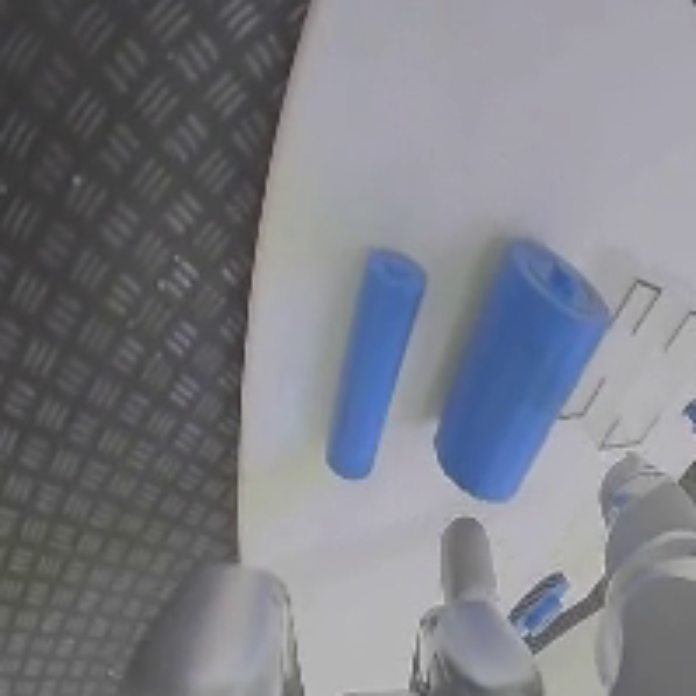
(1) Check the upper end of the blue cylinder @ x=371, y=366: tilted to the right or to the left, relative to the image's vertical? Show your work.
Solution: Ends: upper x=401, y=254; lower x=347, y=478
Result: right
